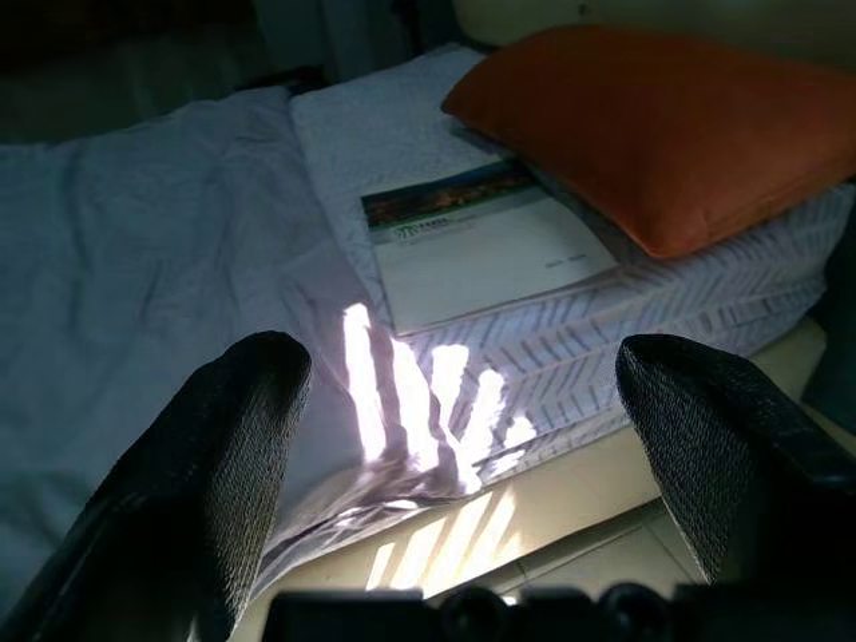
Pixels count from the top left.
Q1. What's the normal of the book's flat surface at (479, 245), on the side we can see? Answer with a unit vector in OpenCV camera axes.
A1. x=-0.19, y=-0.76, z=-0.62

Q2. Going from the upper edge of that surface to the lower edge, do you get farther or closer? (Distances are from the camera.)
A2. Closer.

